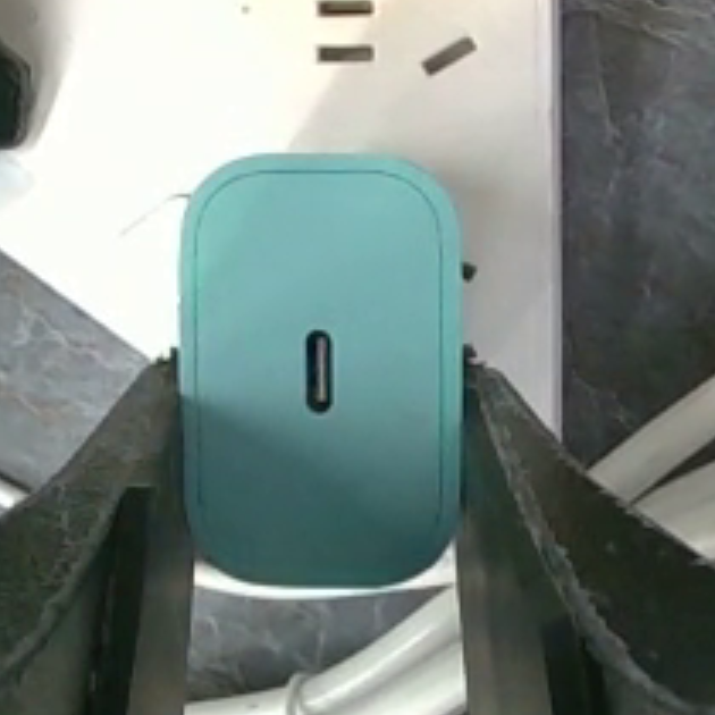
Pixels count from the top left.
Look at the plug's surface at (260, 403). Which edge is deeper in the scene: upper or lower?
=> Lower
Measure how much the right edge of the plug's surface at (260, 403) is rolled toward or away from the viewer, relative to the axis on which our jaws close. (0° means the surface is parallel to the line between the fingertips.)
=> Toward by 2 degrees
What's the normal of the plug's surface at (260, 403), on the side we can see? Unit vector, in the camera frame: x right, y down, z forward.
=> (-0.03, 0.14, -0.99)
